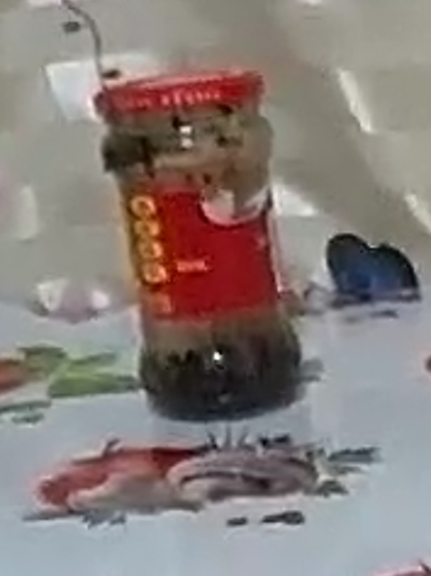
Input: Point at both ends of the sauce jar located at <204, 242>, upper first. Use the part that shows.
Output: <182, 65> and <224, 420>
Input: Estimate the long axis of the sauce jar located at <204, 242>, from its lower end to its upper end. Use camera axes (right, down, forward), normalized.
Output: x=-0.09, y=-0.97, z=-0.22
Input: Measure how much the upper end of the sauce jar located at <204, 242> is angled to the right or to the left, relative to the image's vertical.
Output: 7 degrees left
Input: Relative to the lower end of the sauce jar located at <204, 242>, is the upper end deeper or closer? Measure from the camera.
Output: closer
